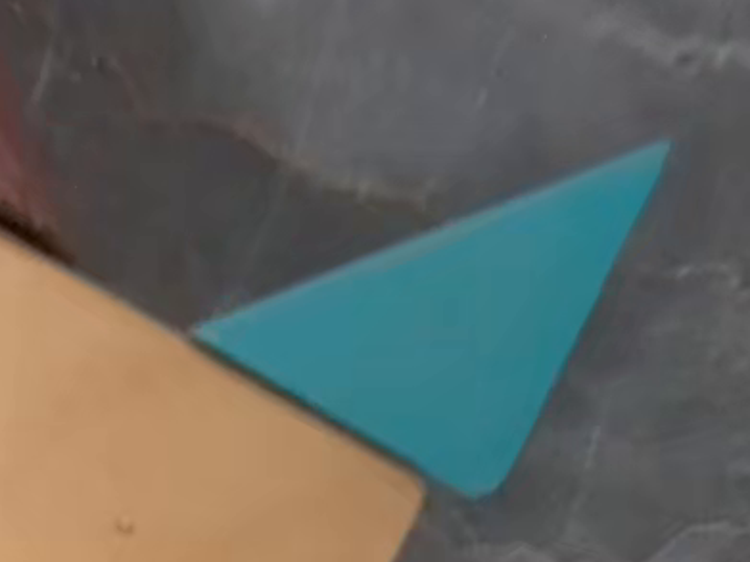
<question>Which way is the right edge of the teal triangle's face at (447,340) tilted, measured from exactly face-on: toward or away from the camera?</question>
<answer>Away</answer>
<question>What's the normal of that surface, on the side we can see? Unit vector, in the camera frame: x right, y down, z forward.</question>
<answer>[0.15, -0.02, -0.99]</answer>
